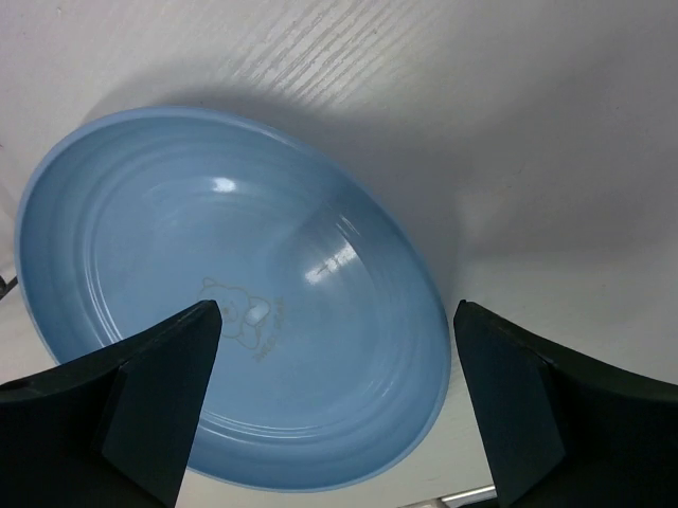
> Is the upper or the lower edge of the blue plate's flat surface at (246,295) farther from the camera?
Lower
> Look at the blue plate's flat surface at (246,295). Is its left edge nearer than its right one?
No
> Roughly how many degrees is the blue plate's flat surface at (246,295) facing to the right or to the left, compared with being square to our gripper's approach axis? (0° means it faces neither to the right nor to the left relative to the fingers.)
Left by 13 degrees
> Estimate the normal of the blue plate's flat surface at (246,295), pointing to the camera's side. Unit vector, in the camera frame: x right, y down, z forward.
x=-0.21, y=0.45, z=-0.87
